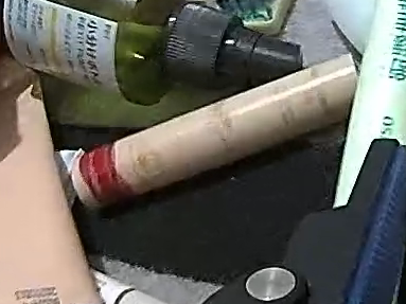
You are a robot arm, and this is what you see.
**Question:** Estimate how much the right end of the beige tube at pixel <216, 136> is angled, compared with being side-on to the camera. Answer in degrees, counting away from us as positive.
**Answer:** -15

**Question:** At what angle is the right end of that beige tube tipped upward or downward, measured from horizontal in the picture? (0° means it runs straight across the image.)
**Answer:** upward by 22°

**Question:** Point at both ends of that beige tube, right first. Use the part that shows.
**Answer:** <359, 77> and <76, 194>

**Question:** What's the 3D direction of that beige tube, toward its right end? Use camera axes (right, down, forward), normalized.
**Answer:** [0.89, -0.37, -0.27]

